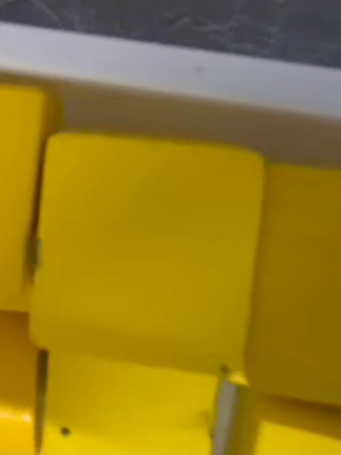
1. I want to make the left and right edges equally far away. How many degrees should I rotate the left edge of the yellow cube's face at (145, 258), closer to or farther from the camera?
Turn it 1° farther from the camera
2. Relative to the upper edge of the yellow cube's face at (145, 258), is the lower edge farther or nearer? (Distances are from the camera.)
Farther
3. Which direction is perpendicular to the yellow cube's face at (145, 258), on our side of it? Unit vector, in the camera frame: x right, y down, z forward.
x=0.05, y=0.14, z=-0.99
